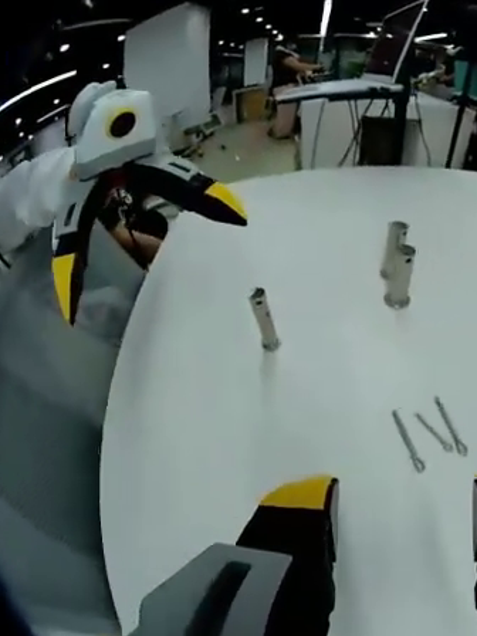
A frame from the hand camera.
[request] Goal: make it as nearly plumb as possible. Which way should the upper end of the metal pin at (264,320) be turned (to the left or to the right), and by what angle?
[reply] turn it 1 deg to the left
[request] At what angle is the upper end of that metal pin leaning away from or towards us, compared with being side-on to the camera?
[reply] 47 deg towards us
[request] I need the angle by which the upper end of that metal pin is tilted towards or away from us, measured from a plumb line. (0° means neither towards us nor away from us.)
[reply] 0 deg
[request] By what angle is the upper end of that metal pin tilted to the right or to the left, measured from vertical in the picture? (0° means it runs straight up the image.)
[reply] 17 deg to the left
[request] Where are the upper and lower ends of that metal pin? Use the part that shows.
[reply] (255,289) and (273,350)
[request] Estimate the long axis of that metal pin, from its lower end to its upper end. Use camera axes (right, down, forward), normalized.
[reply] (-0.27, -0.67, -0.69)
